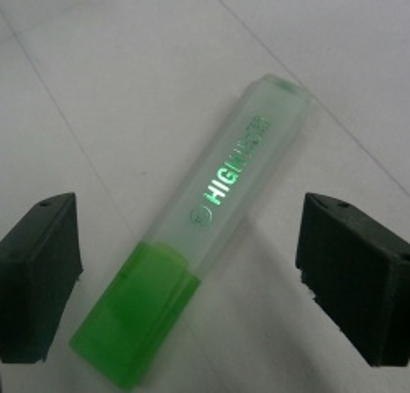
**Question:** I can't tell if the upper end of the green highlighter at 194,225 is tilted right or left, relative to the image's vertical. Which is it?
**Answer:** Right.

